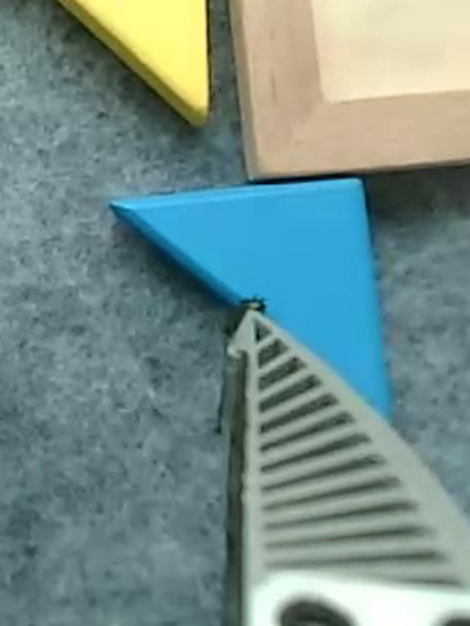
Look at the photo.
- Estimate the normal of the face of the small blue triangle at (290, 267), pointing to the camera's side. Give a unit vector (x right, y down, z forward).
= (0.13, 0.09, -0.99)
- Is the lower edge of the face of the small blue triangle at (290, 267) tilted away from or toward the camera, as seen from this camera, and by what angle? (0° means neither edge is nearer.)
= Away from the camera by 2 degrees
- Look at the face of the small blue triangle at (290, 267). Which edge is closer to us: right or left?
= The left edge
